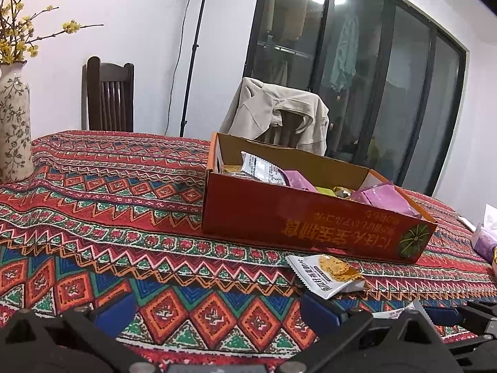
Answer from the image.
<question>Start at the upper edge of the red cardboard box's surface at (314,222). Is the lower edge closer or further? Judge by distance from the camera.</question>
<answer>further</answer>
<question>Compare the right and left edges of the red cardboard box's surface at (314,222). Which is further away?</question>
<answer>the right edge</answer>
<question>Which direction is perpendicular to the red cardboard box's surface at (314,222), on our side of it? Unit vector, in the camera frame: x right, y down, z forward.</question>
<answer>(0.08, 0.41, -0.91)</answer>
